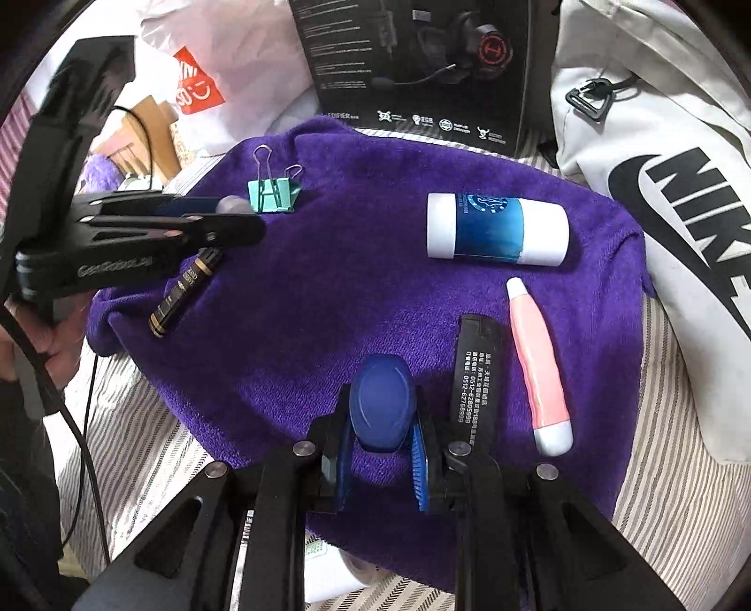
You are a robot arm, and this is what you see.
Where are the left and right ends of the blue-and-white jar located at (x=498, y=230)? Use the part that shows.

(x=426, y=222) and (x=569, y=243)

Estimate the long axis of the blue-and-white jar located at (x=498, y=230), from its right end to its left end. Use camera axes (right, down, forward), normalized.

x=-0.98, y=-0.10, z=0.19

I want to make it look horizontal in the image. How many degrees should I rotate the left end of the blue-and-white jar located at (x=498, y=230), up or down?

turn it down by 8°

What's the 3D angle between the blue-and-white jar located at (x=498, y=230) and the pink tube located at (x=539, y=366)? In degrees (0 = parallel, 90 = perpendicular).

76°

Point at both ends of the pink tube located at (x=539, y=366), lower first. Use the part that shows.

(x=556, y=456) and (x=512, y=277)

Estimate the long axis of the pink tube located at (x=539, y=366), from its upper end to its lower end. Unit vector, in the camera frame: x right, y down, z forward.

x=0.05, y=0.85, z=-0.52

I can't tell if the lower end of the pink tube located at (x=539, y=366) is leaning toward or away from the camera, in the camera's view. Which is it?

toward

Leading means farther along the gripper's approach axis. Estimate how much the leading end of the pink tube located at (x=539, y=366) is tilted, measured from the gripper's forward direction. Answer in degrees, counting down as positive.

-47

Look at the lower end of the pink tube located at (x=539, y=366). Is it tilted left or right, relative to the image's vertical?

right

